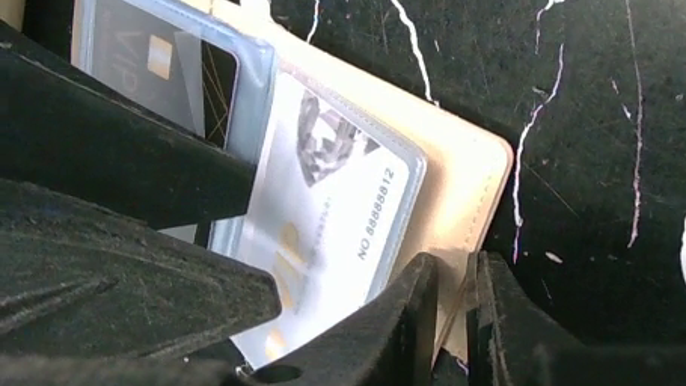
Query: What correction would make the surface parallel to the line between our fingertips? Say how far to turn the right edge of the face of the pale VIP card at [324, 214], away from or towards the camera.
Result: Turn it away from the camera by 34°.
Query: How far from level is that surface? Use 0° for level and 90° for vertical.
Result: 9°.
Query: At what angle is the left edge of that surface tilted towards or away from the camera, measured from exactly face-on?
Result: Away from the camera by 47°.
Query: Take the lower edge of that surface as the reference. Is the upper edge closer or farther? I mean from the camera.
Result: Closer.
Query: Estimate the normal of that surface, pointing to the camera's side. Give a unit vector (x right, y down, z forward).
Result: x=-0.71, y=0.12, z=-0.69
